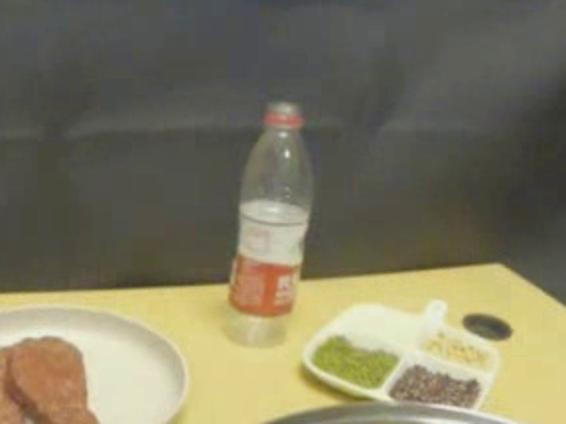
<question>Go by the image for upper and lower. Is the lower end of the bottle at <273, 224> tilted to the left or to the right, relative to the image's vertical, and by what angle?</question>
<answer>7° left.</answer>
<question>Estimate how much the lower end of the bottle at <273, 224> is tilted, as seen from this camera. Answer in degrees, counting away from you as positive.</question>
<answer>8</answer>
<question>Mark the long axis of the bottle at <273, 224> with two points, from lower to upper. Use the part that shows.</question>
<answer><253, 345> and <285, 101></answer>
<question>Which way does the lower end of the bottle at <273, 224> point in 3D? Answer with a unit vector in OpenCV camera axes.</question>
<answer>[-0.11, 0.99, 0.10]</answer>
